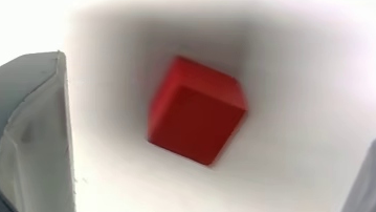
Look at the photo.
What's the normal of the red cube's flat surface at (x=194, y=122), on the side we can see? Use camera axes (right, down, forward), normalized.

[0.04, 0.44, -0.90]

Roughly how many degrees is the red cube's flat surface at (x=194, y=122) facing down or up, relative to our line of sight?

28° down.

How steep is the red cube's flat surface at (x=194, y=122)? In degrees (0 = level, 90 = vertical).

3°.

